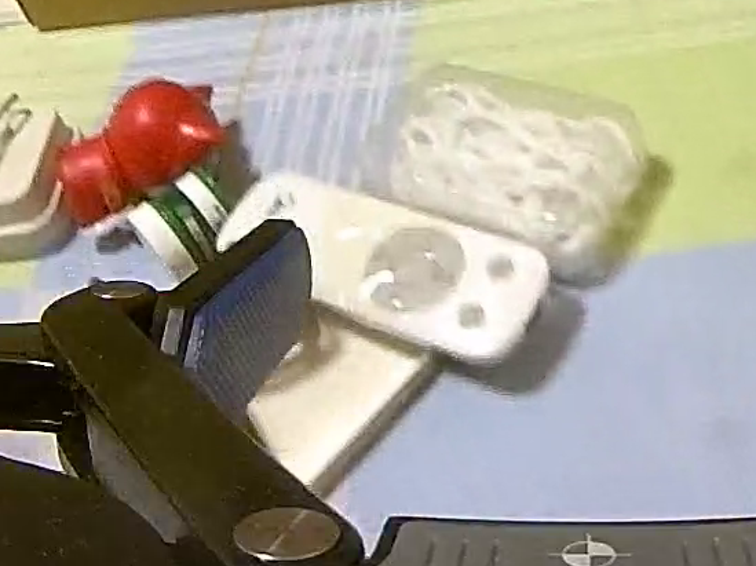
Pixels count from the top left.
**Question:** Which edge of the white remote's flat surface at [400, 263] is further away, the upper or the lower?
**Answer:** the upper edge

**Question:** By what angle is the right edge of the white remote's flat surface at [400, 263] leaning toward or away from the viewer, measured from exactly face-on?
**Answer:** toward the viewer by 23 degrees

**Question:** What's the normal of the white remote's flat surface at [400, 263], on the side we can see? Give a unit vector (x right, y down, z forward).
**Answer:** x=-0.34, y=-0.53, z=-0.78

